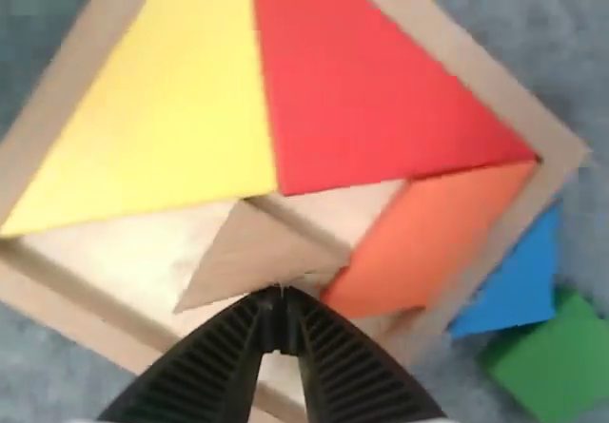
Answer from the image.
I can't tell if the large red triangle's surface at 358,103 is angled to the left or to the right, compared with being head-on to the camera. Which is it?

To the right.

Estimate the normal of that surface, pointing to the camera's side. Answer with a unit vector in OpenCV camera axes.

[0.15, 0.21, -0.97]

